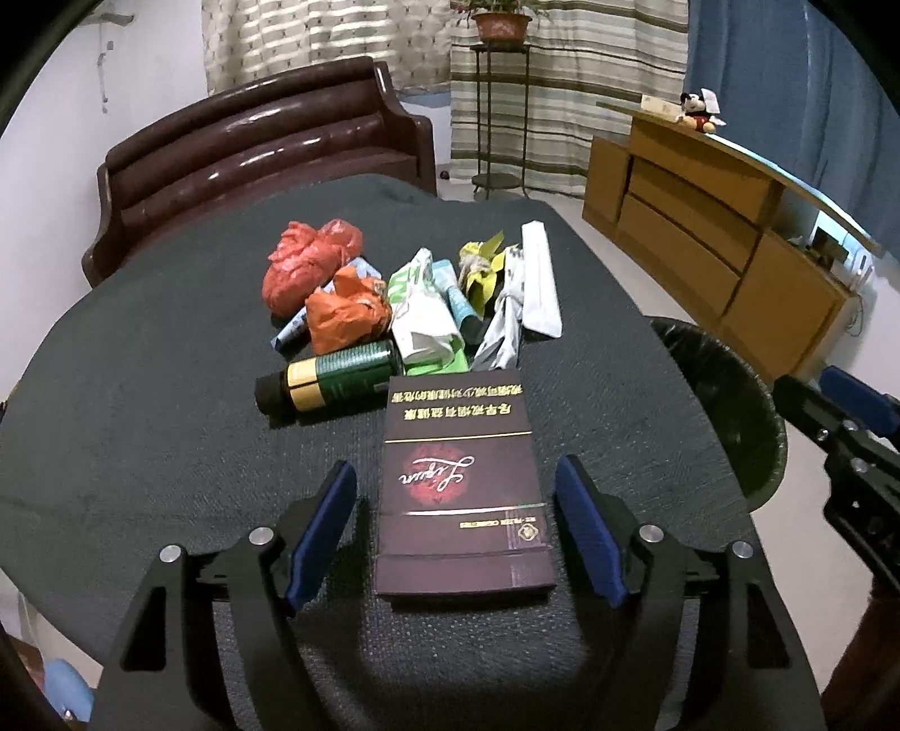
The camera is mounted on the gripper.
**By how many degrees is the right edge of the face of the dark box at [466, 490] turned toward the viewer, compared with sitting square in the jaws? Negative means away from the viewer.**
4

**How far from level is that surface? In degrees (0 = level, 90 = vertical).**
3 degrees

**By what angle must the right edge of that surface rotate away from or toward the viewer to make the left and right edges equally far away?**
Turn it 2 degrees away from the viewer

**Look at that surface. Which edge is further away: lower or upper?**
Upper

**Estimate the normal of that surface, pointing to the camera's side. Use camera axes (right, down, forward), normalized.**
(-0.08, -0.68, -0.73)

